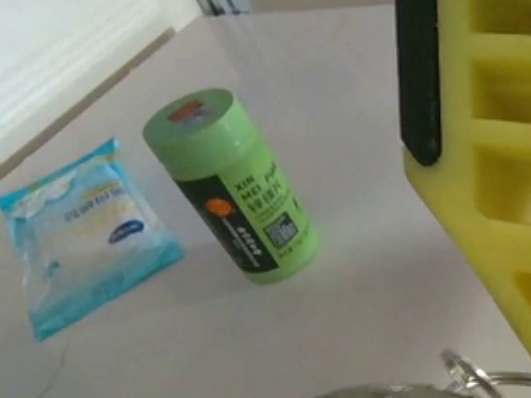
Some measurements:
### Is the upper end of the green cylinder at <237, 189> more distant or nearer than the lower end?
Nearer

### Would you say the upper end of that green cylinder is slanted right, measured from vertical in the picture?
No

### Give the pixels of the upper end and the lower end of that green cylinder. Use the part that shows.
<181, 97> and <290, 275>

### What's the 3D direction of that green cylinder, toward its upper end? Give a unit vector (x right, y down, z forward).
x=-0.41, y=-0.76, z=-0.50

